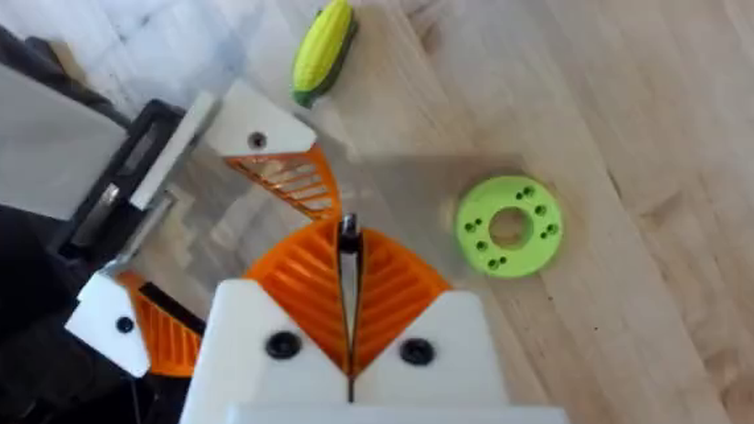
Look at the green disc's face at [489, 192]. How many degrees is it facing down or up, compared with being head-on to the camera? down by 4 degrees
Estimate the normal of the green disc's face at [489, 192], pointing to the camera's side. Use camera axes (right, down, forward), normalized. [0.02, 0.10, -0.99]
